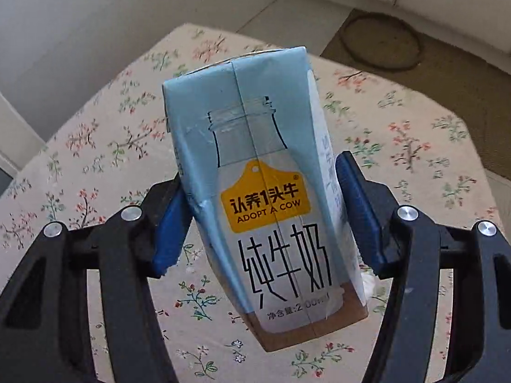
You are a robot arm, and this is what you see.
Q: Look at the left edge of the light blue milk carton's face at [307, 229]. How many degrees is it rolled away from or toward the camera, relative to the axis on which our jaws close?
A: 2° toward the camera.
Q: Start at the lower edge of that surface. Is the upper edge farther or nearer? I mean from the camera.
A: Nearer.
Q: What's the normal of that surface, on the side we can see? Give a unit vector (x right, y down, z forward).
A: x=0.00, y=0.26, z=-0.97
